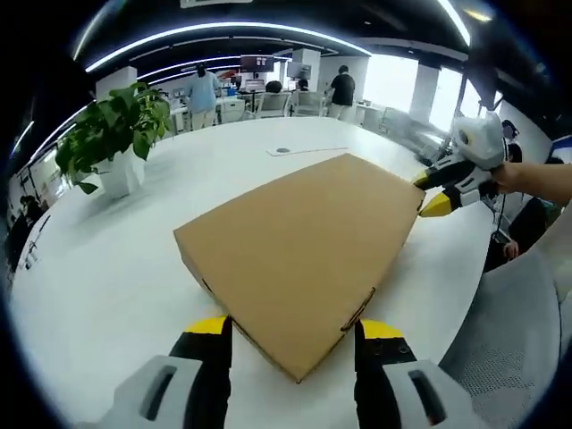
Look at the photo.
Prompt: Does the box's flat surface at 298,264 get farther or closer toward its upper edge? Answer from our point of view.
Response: farther

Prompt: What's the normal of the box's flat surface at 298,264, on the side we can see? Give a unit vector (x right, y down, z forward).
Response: (0.04, -0.77, -0.64)

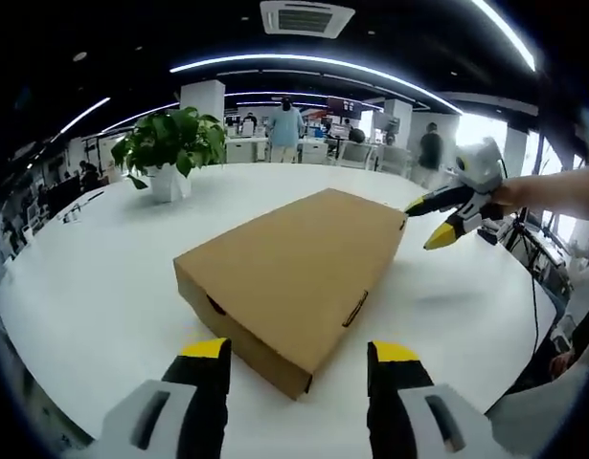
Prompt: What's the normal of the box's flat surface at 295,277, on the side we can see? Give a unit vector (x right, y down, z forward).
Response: (0.09, -0.87, -0.48)

